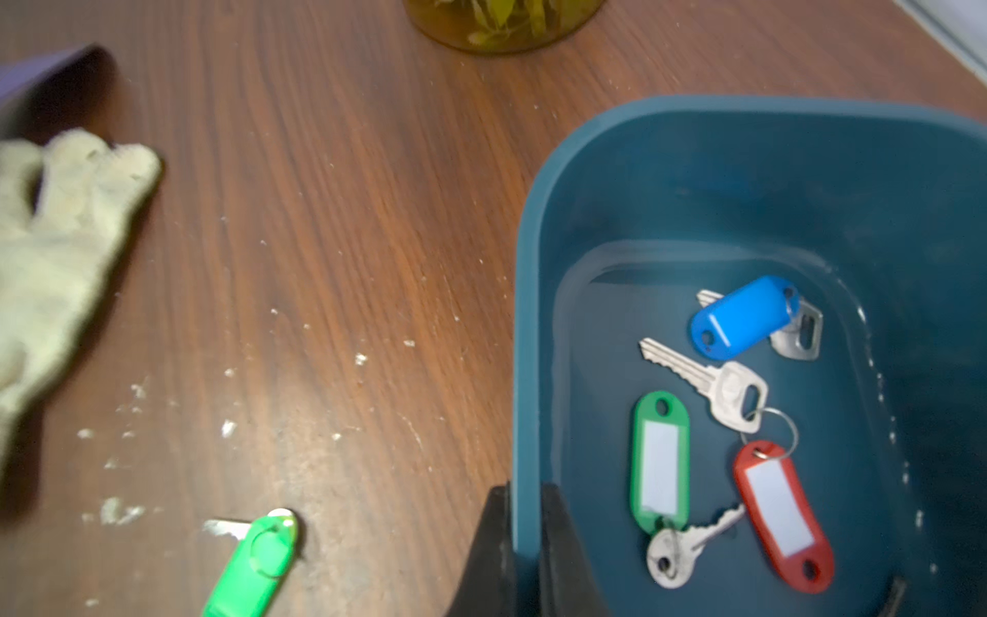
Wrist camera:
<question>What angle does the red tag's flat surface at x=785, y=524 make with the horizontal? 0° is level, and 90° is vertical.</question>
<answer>3 degrees.</answer>
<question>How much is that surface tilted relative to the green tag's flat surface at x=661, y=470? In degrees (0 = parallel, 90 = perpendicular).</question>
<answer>1 degree.</answer>
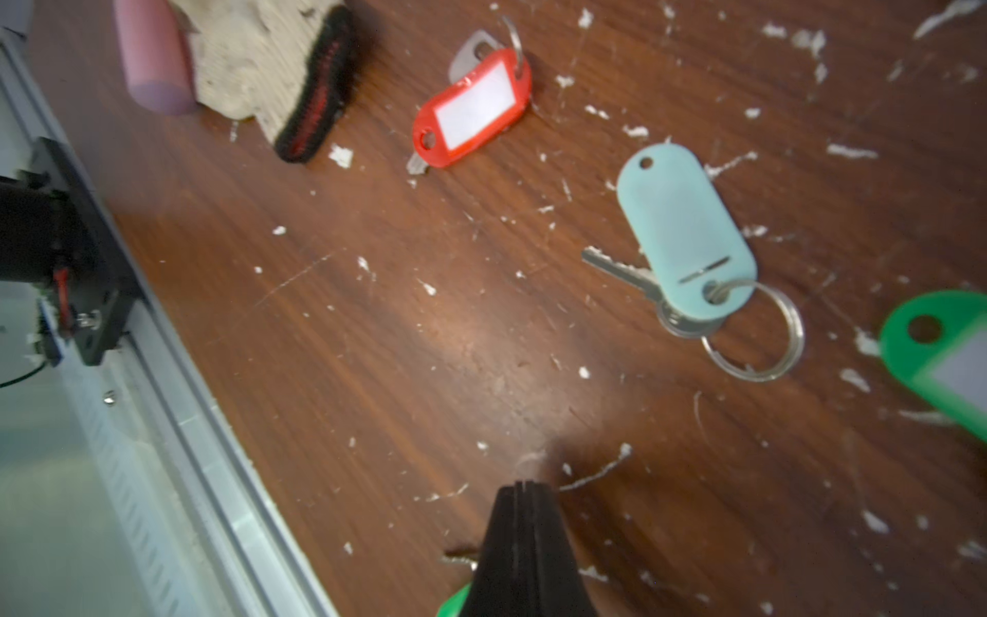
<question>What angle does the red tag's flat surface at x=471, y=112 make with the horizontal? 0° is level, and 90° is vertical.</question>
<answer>9 degrees.</answer>
